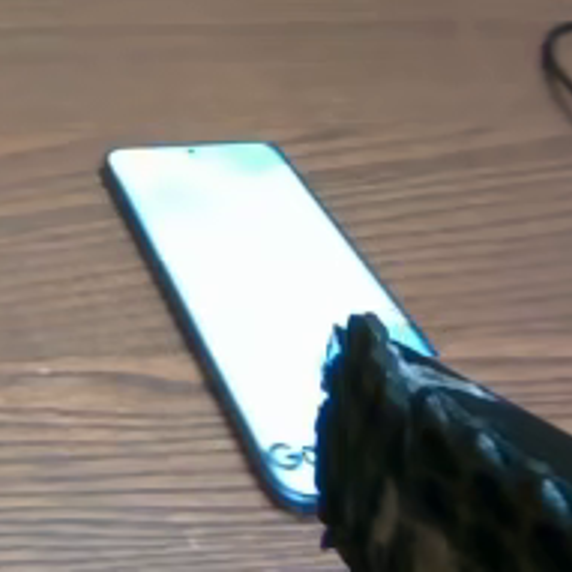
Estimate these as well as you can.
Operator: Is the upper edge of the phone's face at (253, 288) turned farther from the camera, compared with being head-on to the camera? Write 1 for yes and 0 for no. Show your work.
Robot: Normal (right, down, forward): x=0.27, y=-0.71, z=-0.65
Result: 1
